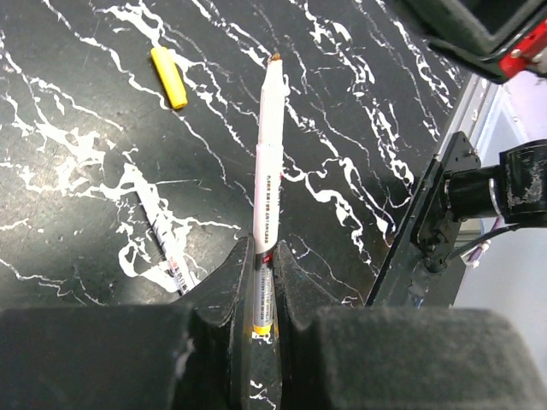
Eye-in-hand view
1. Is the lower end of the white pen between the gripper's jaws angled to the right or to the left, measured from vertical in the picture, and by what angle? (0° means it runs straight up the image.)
left by 3 deg
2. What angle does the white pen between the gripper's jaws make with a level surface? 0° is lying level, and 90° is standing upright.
28 deg
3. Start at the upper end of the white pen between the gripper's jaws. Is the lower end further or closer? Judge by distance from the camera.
further
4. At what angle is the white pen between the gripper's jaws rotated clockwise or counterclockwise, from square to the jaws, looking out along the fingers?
CW by 3 deg
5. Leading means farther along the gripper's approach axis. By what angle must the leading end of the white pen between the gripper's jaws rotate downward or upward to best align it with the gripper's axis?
turn it down by 65 deg
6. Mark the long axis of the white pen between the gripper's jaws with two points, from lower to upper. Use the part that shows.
(260,335) and (276,54)
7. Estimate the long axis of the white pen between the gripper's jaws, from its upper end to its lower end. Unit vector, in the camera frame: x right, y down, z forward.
[-0.06, 0.91, 0.41]
